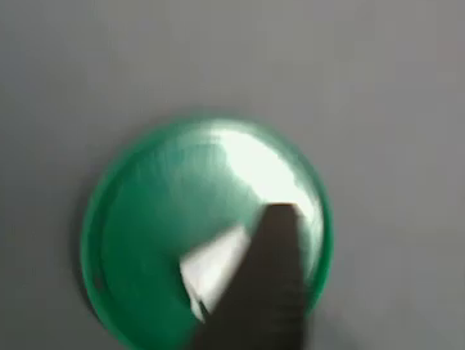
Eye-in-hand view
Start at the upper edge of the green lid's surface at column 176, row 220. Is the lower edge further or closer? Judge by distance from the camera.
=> further
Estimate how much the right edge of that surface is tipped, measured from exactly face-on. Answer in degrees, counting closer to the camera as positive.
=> -1
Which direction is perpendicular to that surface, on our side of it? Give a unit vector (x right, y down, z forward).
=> (0.09, 0.16, -0.98)
